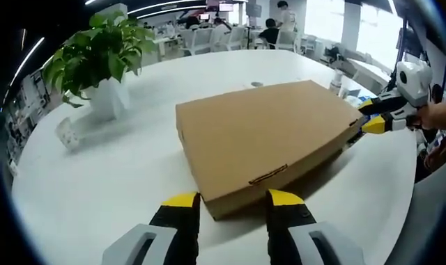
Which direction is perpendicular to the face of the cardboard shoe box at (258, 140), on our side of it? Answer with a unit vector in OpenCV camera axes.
[-0.04, -0.73, -0.68]
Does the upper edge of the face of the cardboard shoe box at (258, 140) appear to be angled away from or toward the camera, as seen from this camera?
Away
